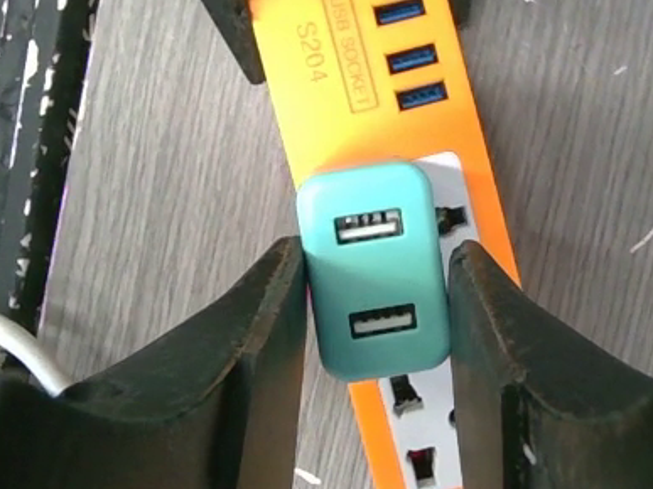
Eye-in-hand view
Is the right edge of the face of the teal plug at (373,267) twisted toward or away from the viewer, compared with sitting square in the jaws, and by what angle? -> 2 degrees away from the viewer
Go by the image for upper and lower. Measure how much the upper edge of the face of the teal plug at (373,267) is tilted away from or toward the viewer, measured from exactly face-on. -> 7 degrees toward the viewer
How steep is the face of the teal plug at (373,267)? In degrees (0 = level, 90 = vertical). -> 10 degrees
